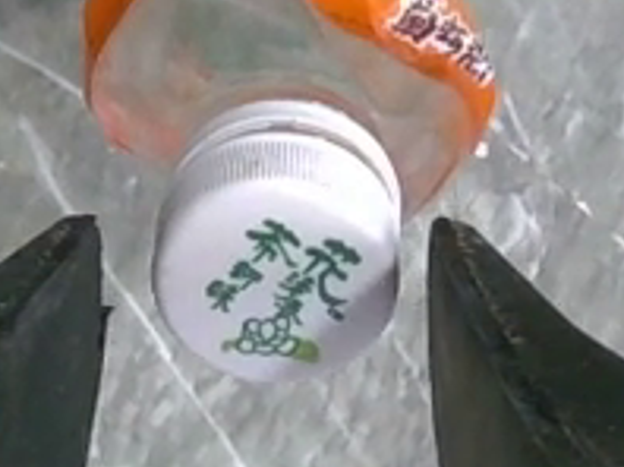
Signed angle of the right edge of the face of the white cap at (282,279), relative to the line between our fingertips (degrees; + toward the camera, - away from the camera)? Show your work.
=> Normal (right, down, forward): x=0.04, y=0.49, z=-0.87
Line between the fingertips: x=1.00, y=0.00, z=-0.01
Result: -3
